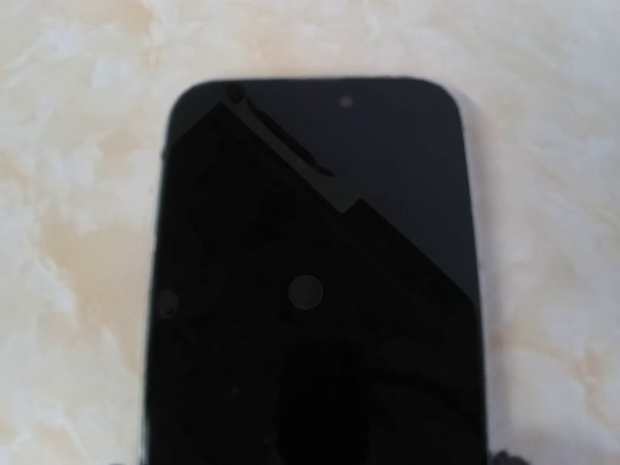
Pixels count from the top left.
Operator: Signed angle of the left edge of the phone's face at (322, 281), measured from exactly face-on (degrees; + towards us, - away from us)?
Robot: 0
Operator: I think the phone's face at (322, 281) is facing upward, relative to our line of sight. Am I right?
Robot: Yes.
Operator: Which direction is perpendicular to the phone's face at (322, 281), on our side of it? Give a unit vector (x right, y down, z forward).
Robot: x=-0.02, y=-0.27, z=-0.96
